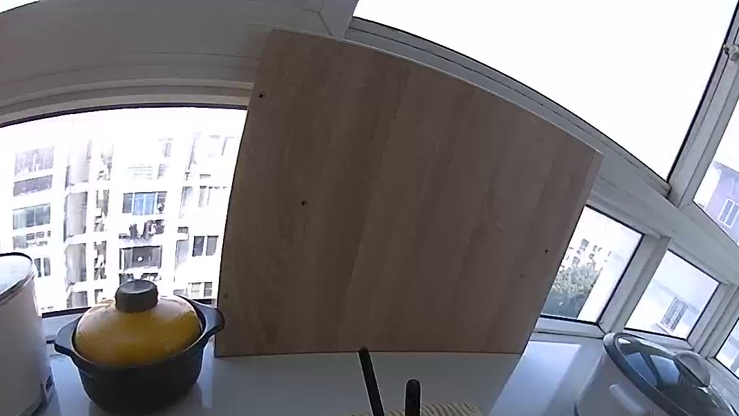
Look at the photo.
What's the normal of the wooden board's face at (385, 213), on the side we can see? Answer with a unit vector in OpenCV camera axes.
x=0.38, y=0.21, z=-0.90
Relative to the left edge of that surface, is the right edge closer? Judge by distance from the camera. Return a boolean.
false
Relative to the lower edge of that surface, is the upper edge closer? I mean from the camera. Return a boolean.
true
